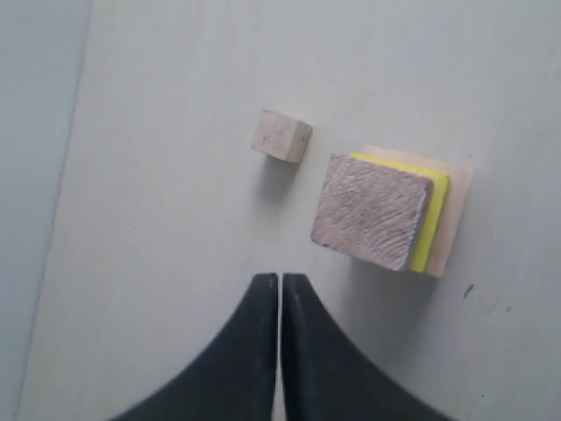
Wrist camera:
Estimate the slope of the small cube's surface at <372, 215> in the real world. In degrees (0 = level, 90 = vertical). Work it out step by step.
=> Normal (right, down, forward): (-0.37, 0.04, -0.93)
Up: (-0.37, 0.03, -0.93)
Result: 0 degrees
